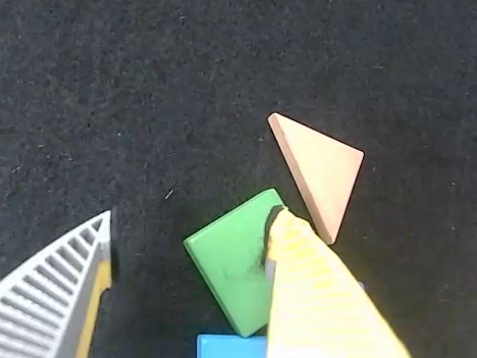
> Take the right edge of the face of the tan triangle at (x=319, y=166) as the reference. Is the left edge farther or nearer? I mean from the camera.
nearer
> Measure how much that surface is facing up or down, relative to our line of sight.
12 degrees up
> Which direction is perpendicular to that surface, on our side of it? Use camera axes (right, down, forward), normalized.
(0.28, -0.16, -0.95)
